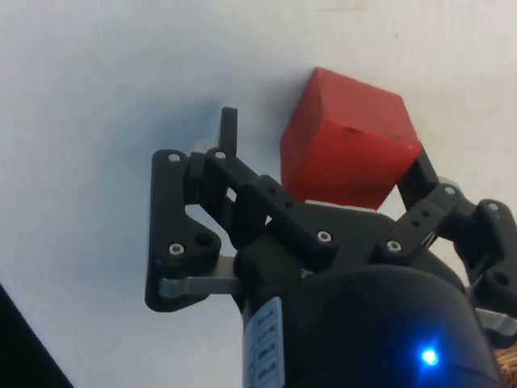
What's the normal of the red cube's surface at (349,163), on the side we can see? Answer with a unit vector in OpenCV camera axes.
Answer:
[-0.03, 0.63, -0.78]
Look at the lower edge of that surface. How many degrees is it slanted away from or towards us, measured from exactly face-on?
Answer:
36 deg away
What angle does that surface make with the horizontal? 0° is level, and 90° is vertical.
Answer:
3 deg
